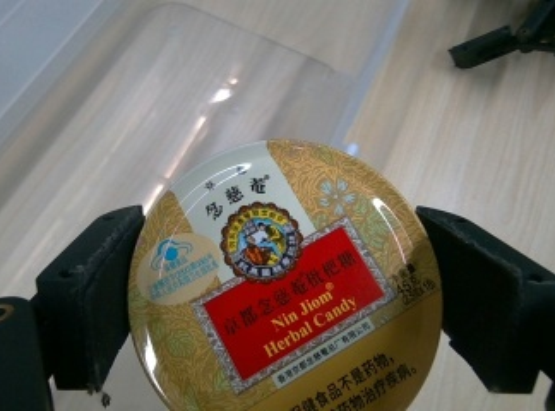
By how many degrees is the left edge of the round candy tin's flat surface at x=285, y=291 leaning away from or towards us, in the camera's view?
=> towards by 8 degrees
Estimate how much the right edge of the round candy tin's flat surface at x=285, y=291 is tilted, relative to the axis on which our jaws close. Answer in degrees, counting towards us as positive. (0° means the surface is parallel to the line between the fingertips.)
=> -2
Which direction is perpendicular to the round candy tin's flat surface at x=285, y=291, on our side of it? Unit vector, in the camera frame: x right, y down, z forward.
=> [0.12, -0.14, -0.98]
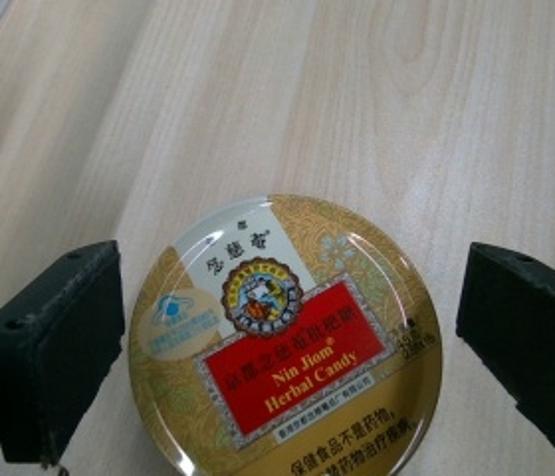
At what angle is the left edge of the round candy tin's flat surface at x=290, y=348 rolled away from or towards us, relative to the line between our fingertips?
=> towards by 2 degrees
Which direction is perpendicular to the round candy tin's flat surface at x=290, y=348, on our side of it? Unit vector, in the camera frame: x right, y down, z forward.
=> [0.09, -0.27, -0.96]
